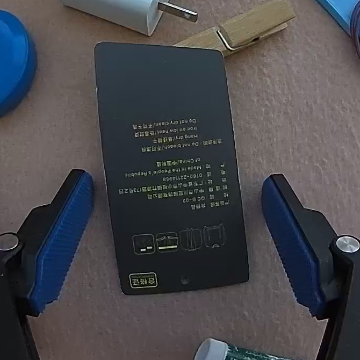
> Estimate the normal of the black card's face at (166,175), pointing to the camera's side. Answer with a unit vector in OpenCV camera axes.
(0.09, 0.10, -0.99)
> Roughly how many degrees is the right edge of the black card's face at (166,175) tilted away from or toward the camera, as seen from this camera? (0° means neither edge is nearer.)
3° away from the camera.
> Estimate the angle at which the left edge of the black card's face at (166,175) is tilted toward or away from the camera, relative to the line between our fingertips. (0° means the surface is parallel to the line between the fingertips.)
4° toward the camera.
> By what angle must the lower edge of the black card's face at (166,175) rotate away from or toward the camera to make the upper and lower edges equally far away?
Turn it 5° toward the camera.
